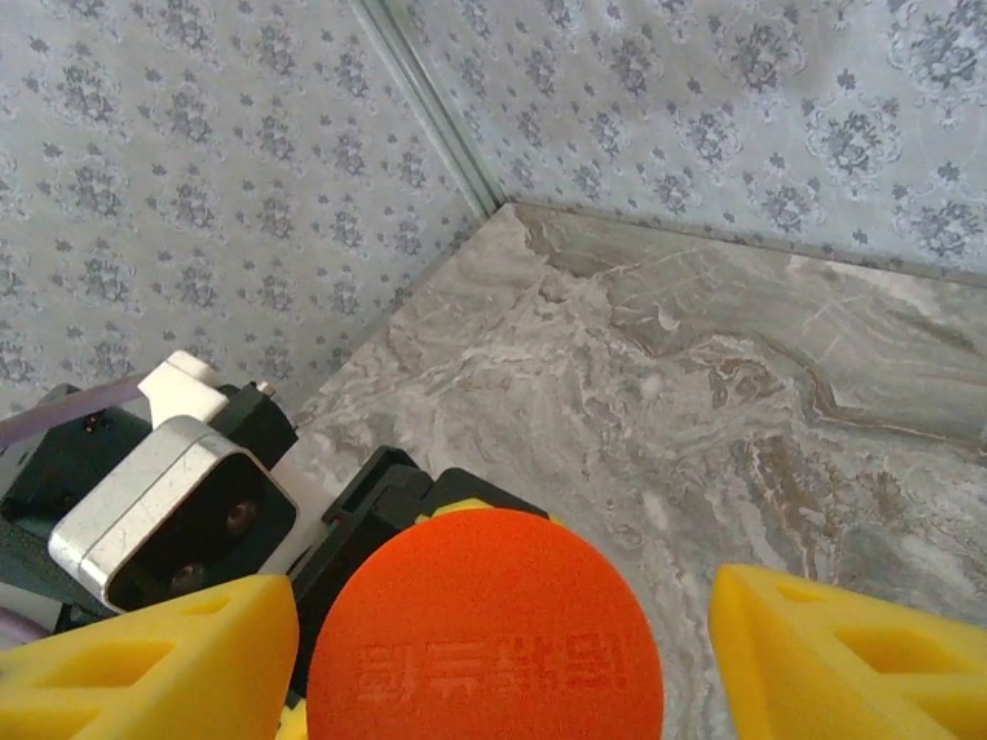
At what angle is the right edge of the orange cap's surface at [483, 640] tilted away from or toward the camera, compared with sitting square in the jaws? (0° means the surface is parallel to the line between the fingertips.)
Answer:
Toward the camera by 2 degrees
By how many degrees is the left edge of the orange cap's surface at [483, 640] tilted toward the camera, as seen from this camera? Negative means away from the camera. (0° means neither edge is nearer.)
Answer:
-4
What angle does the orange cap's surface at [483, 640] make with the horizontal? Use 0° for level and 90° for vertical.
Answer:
26 degrees
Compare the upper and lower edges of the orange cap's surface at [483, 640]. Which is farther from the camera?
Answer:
The upper edge
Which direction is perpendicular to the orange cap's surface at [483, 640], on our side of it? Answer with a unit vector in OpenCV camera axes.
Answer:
(-0.05, -0.56, -0.82)
